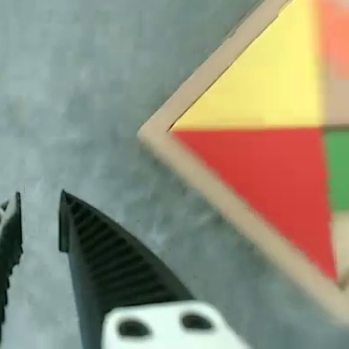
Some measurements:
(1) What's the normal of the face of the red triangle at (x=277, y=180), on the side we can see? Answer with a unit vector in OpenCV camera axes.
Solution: (0.17, -0.05, -0.98)
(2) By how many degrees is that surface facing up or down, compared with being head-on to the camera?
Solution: 3° up.
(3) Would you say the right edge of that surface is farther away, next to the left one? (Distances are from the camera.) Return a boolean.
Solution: True
